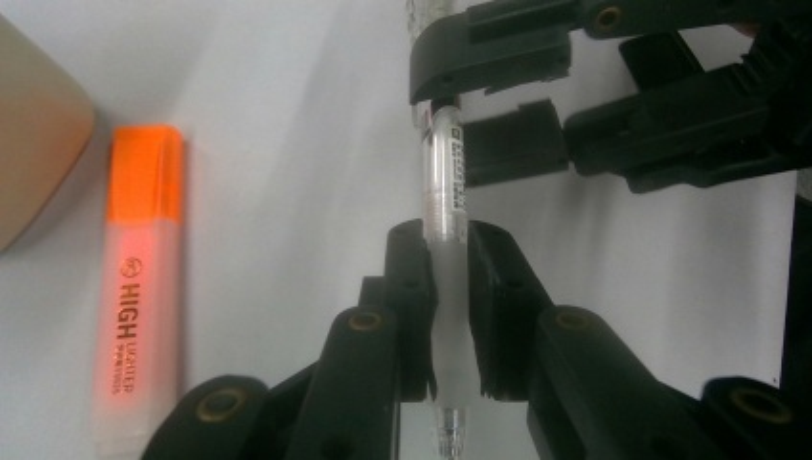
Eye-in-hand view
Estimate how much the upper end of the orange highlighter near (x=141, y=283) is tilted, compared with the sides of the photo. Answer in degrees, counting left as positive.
-4
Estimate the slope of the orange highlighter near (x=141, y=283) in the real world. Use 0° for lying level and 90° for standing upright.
1°
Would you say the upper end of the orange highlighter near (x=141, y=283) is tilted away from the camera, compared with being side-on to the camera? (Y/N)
Y
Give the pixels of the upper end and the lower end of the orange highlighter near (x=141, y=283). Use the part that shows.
(x=154, y=123) and (x=128, y=459)
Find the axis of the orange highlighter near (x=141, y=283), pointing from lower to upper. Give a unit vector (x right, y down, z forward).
x=-0.08, y=-0.97, z=0.25
